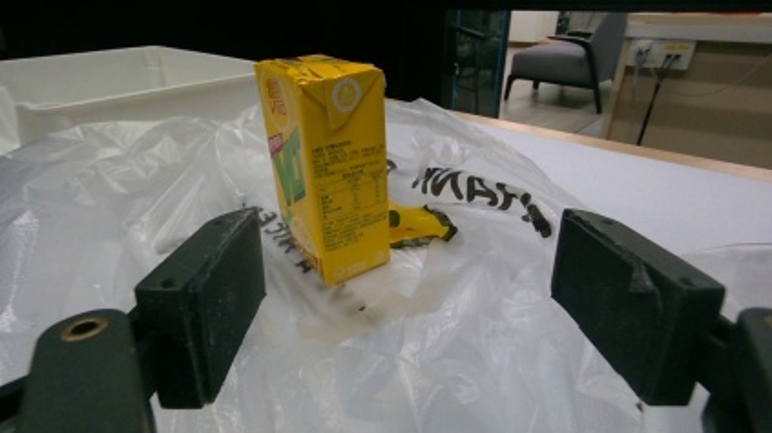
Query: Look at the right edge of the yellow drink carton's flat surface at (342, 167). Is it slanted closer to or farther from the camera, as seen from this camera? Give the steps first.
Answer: Normal (right, down, forward): x=0.51, y=0.40, z=-0.76
Result: farther
